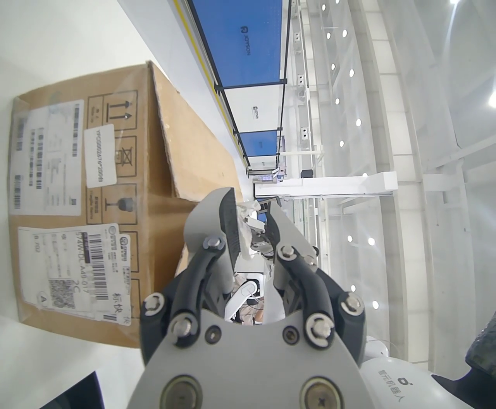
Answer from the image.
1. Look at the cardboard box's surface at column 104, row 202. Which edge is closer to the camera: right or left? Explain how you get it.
Normal (right, down, forward): [-0.12, 0.00, -0.99]
Result: Right
